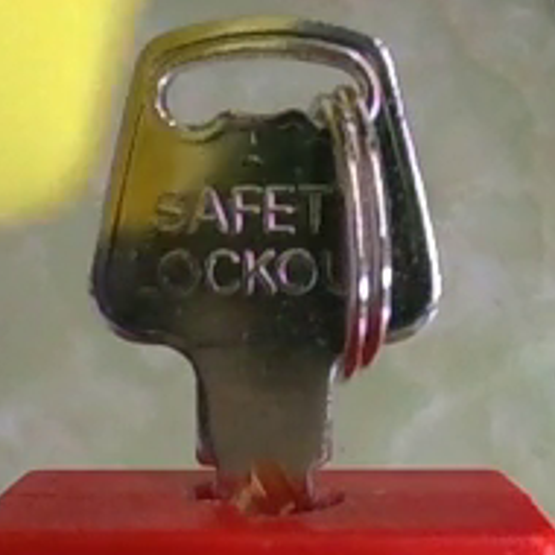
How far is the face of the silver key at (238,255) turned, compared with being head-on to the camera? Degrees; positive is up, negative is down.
0
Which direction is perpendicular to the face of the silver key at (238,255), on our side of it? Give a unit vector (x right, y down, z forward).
[0.02, 0.02, -1.00]
